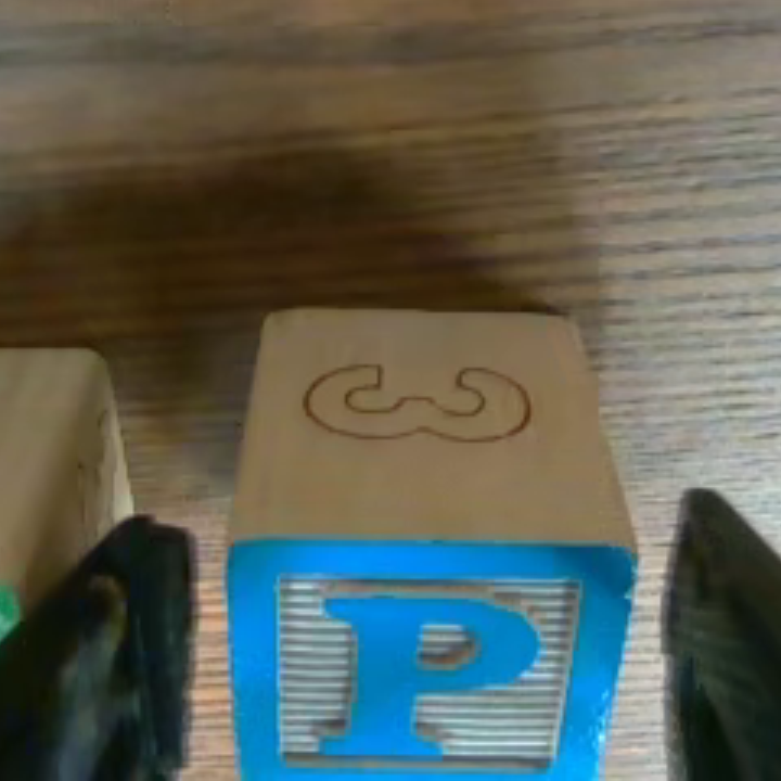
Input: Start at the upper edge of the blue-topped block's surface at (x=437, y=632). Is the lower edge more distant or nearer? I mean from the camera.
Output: More distant.
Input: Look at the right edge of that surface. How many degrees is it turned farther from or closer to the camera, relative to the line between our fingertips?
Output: 0°.
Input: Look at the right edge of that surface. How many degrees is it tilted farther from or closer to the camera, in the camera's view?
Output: 3° farther.
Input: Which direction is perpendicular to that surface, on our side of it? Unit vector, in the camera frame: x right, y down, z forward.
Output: [0.00, 0.55, -0.84]
